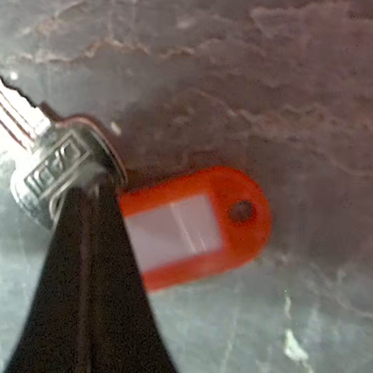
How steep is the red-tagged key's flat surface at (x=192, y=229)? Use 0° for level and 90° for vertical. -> 4 degrees
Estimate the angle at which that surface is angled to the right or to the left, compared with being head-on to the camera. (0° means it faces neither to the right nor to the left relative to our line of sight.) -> right by 8 degrees
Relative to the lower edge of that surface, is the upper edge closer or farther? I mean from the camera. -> closer
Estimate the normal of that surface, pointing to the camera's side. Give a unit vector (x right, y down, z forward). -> x=0.12, y=0.47, z=-0.87
